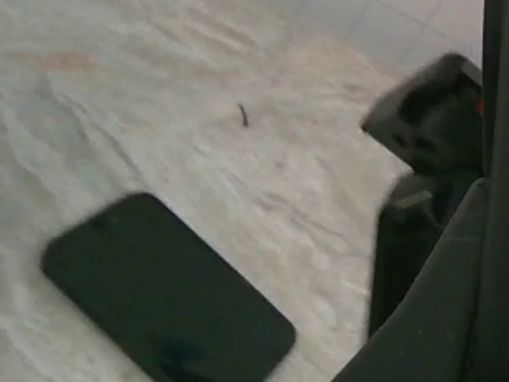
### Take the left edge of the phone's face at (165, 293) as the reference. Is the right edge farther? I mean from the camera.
Yep

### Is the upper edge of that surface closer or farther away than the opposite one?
Farther away

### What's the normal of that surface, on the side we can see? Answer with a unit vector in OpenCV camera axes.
x=0.30, y=-0.54, z=-0.78

